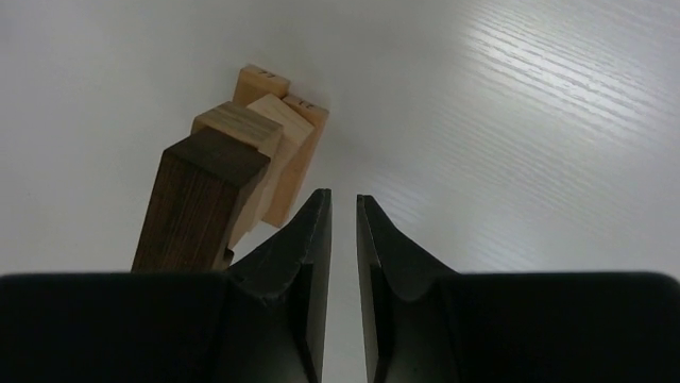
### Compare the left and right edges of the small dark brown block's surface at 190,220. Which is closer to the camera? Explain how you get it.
Normal (right, down, forward): (-0.21, 0.40, -0.89)
Result: the right edge

